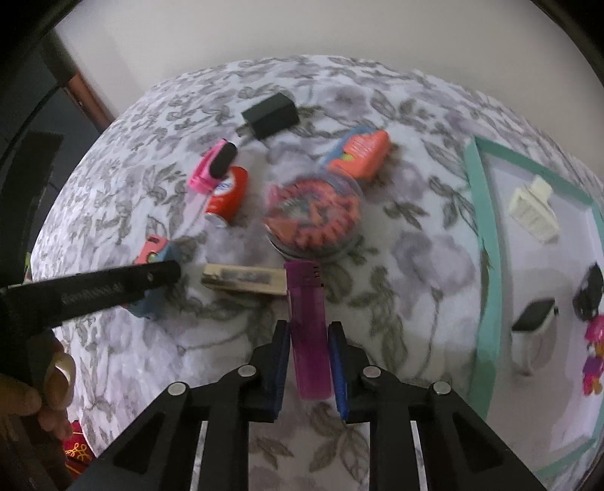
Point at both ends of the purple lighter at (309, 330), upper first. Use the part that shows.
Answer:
(303, 260) and (315, 400)
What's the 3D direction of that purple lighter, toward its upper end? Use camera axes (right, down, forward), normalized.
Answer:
x=-0.09, y=-0.97, z=0.23
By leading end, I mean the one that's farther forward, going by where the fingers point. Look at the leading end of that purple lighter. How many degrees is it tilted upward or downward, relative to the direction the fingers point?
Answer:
Up by 67 deg.
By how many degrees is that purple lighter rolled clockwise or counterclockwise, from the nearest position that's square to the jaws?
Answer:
CCW by 6 deg.
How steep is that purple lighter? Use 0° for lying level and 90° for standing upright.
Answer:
13 deg.
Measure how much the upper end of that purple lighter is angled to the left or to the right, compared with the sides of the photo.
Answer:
Left by 5 deg.
